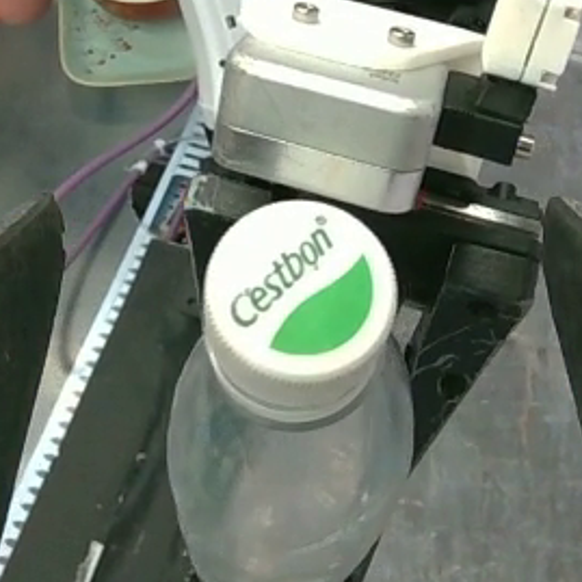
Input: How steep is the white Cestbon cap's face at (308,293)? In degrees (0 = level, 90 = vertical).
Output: 1°
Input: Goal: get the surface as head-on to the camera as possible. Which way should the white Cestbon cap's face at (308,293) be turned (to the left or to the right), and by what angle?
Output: Turn it 4° to the left
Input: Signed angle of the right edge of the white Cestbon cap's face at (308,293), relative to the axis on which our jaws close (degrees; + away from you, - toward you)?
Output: 4
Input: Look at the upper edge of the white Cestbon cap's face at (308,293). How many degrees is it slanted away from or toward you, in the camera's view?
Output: 21° away from me
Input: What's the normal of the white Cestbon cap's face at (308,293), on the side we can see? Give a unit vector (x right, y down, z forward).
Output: [0.04, -0.36, -0.93]
